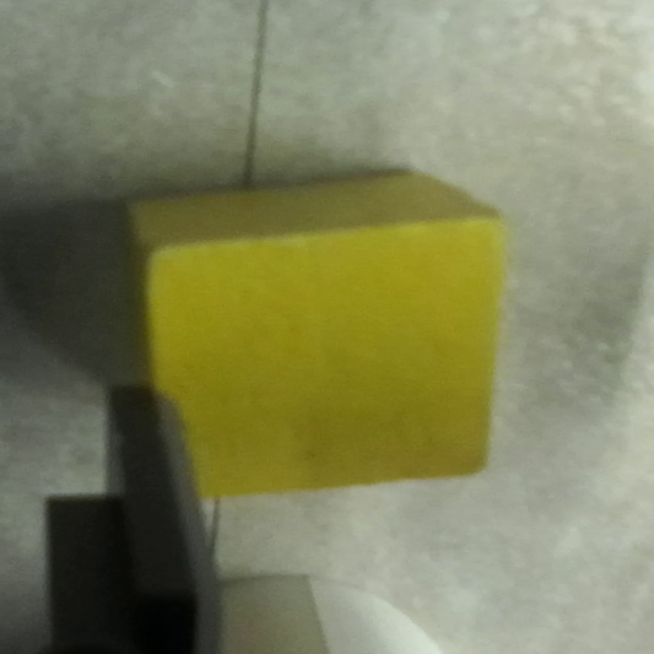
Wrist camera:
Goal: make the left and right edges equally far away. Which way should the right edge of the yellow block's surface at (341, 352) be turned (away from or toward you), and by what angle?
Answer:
turn it 14 deg toward me
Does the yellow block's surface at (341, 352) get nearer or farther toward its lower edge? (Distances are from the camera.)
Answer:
farther
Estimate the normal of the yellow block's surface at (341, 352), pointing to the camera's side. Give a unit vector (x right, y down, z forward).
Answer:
[0.20, 0.43, -0.88]
